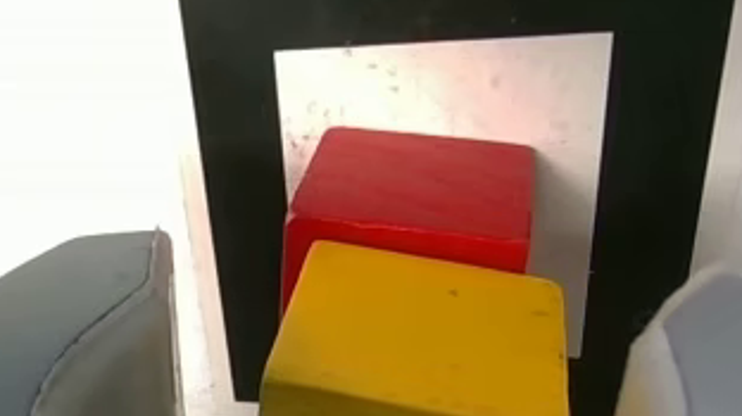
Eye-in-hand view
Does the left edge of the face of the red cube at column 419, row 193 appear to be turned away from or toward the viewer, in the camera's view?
toward the viewer
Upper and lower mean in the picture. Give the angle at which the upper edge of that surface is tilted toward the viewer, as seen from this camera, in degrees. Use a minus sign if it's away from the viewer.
-63
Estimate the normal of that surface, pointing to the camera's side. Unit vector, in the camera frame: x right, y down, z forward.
x=0.08, y=-0.88, z=-0.47
